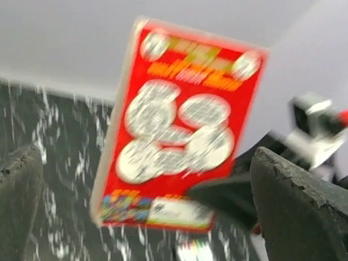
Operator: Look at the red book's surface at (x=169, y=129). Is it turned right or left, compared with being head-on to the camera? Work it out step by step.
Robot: Normal (right, down, forward): x=0.31, y=0.35, z=-0.88
Result: Right.
